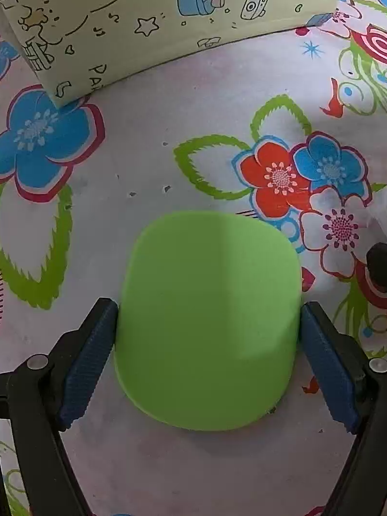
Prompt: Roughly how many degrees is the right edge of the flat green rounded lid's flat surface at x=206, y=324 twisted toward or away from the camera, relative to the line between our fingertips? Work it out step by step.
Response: Normal (right, down, forward): [-0.03, -0.25, -0.97]
Line between the fingertips: [1.00, 0.01, -0.03]
Result: 0°.

